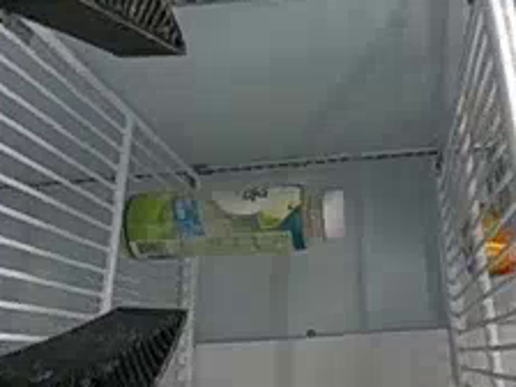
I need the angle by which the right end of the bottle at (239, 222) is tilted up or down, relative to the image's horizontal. 3° up
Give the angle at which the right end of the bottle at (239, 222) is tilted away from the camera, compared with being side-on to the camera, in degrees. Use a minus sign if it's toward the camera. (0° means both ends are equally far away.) -14
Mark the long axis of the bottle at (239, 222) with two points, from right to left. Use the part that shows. (343, 216) and (126, 229)
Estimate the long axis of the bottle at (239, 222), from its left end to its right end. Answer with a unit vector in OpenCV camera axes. (0.98, -0.06, -0.20)
